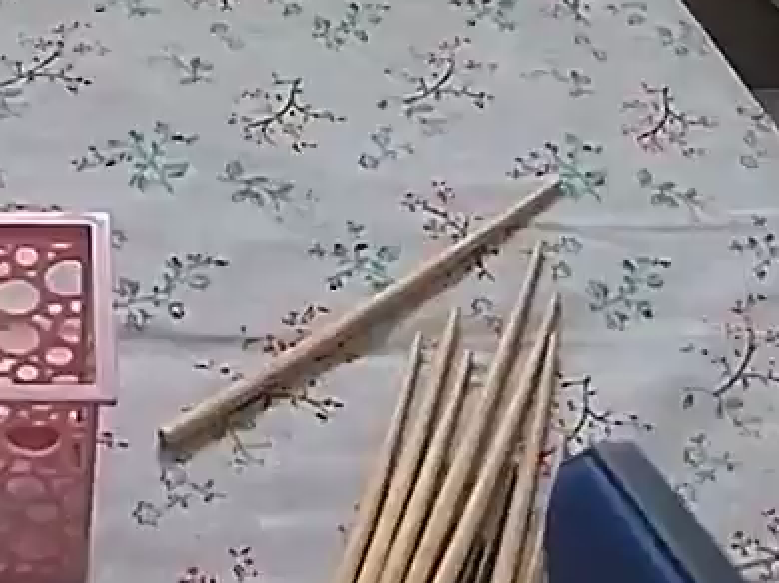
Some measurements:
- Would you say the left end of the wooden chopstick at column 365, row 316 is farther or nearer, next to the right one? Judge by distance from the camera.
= nearer
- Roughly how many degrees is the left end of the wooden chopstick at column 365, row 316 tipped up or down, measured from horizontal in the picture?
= 33 degrees down
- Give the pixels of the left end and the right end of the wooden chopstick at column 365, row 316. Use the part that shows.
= column 161, row 444 and column 564, row 181
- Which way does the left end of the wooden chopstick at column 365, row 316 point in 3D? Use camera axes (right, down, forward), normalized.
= [-0.67, 0.43, -0.61]
